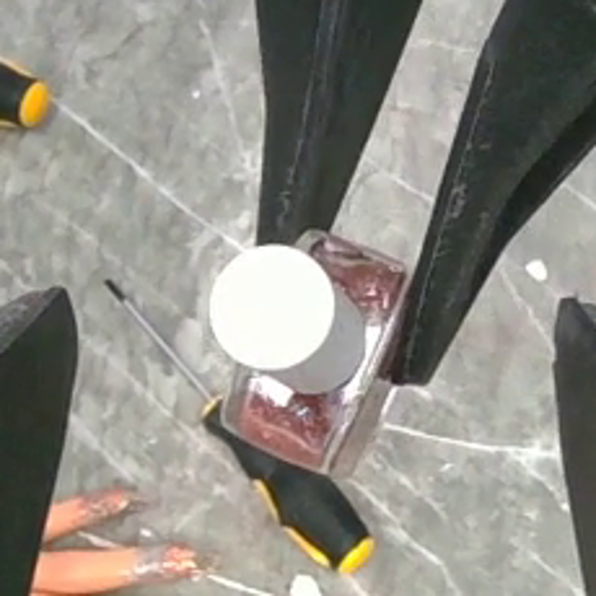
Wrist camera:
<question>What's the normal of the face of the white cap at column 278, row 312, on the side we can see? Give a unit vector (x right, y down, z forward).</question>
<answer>x=-0.17, y=-0.15, z=-0.97</answer>
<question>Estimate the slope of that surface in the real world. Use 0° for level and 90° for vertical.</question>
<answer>22 degrees</answer>
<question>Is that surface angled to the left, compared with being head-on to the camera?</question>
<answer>yes</answer>
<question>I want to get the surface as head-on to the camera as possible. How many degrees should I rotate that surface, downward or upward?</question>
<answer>turn it 8 degrees down</answer>
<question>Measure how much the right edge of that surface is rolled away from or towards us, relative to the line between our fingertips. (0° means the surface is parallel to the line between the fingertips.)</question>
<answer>7 degrees towards</answer>
